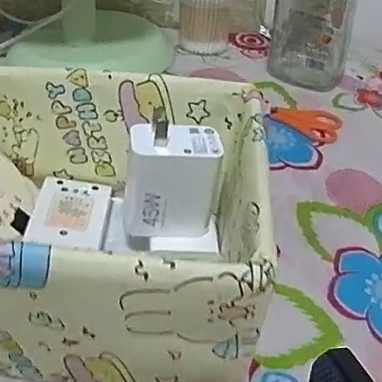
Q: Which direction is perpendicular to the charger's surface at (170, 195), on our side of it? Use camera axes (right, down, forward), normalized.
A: x=0.12, y=0.63, z=-0.77
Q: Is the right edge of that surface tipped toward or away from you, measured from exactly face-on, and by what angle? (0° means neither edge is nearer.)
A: Away from me by 7 degrees.
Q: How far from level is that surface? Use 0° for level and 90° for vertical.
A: 90 degrees.
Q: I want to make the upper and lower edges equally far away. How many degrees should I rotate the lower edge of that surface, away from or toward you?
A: Turn it toward me by 40 degrees.
